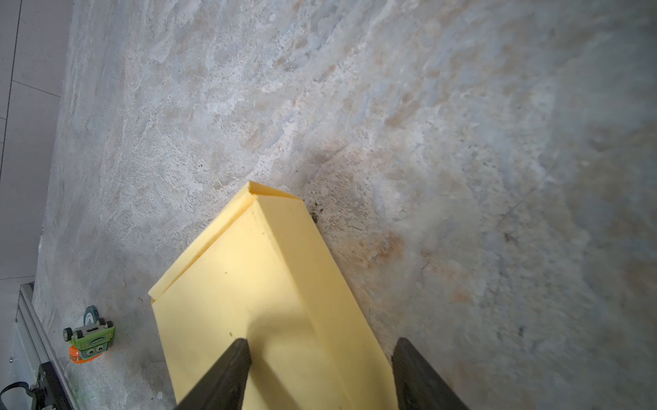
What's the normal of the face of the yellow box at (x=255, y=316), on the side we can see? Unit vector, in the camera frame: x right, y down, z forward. [-0.43, -0.03, -0.90]
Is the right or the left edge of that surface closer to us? right
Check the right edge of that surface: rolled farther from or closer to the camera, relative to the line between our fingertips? closer
